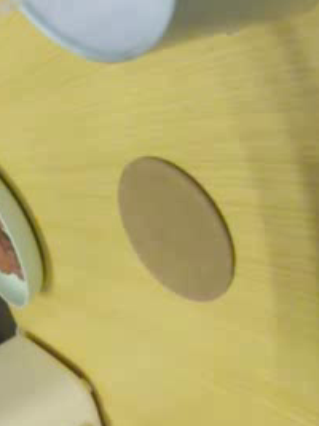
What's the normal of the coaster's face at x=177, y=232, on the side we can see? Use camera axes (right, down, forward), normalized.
x=-0.73, y=0.44, z=-0.53
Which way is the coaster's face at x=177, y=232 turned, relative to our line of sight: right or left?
Left.
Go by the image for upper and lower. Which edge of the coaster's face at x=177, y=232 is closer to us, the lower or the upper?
Upper.
